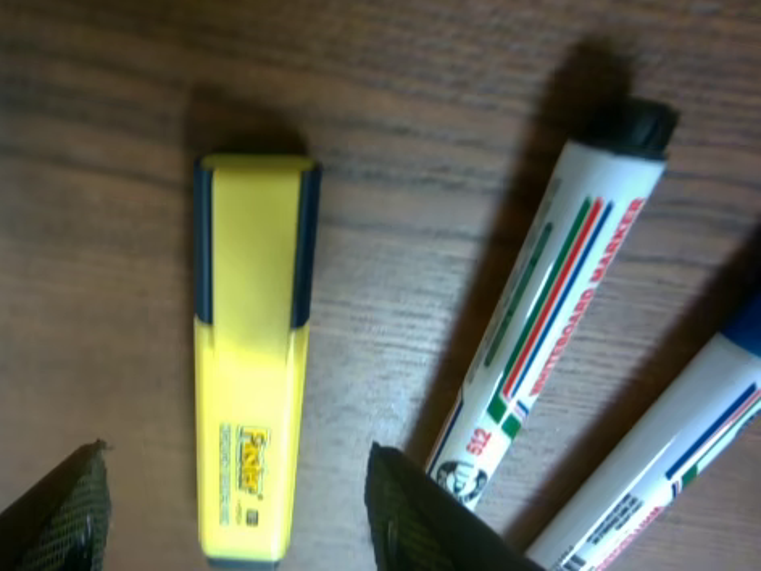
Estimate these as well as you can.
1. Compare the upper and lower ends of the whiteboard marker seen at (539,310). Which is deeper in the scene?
Lower
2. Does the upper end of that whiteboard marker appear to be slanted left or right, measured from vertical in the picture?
Right
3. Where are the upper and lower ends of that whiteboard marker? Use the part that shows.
(636,99) and (452,497)
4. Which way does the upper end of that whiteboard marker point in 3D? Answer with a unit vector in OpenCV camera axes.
x=0.25, y=-0.87, z=-0.42
